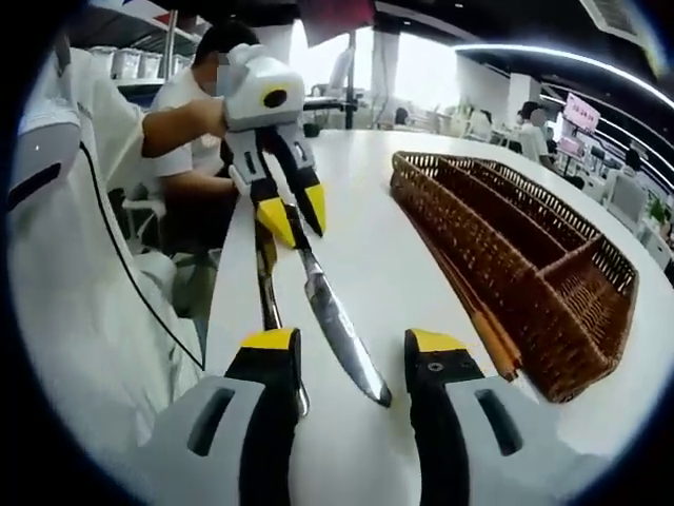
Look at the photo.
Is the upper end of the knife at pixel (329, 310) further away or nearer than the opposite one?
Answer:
Further away.
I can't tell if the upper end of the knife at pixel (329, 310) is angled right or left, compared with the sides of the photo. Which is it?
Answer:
Left.
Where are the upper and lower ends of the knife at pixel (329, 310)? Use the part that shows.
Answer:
(286, 204) and (380, 410)
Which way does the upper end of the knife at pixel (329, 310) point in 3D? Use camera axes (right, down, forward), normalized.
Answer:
x=-0.35, y=-0.60, z=0.71
